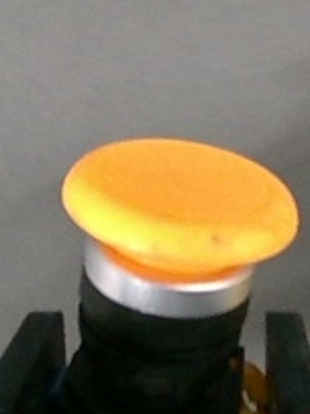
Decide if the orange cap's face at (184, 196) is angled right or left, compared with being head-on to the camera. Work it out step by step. Normal (right, down, forward): [0.13, -0.82, -0.56]
Result: Right
